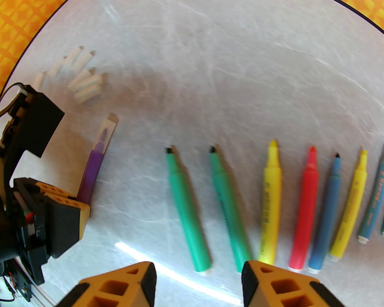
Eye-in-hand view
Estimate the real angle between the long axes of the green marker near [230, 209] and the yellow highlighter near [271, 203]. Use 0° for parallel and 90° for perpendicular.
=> 20°
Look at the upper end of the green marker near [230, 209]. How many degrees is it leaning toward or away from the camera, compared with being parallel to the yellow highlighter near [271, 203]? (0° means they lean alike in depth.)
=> 3° toward
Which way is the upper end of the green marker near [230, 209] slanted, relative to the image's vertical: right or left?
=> left
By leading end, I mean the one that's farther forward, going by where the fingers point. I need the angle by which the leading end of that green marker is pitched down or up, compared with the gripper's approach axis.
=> 53° up
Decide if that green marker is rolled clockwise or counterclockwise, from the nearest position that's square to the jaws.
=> counterclockwise
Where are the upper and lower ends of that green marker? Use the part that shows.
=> [211, 146] and [246, 270]
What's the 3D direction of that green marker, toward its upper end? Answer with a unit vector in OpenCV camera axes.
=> x=-0.27, y=-0.94, z=0.22
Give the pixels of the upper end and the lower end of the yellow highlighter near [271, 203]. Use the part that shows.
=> [272, 140] and [265, 264]
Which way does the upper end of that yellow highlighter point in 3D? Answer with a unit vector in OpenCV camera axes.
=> x=0.07, y=-0.97, z=0.22
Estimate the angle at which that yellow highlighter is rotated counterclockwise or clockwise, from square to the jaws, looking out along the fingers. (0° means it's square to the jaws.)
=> 6° clockwise
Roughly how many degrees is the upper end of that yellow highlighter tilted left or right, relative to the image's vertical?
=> 3° right
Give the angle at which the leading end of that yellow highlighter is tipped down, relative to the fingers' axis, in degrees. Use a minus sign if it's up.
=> -53
